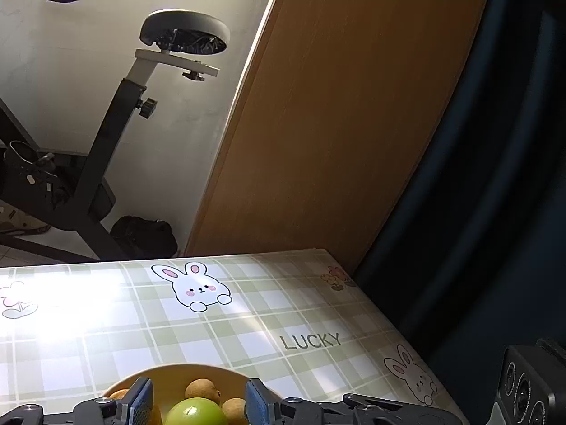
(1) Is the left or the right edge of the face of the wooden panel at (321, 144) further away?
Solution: The right edge.
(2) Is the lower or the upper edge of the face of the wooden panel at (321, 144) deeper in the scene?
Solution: The lower edge.
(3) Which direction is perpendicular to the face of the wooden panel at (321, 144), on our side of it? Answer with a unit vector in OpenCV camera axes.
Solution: [0.13, 0.44, -0.89]
